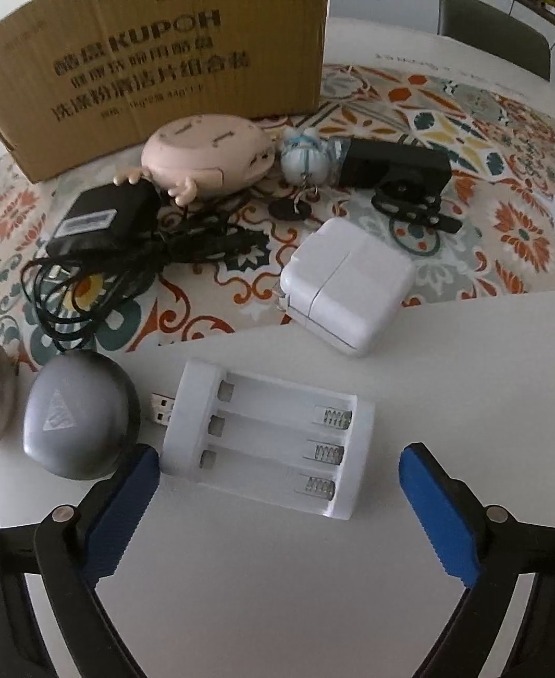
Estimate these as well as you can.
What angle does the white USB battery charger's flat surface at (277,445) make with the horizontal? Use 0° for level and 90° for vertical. 3°
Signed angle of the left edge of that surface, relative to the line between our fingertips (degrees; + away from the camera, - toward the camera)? 1
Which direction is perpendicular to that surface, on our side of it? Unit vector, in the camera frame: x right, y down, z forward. [-0.02, -0.38, -0.92]
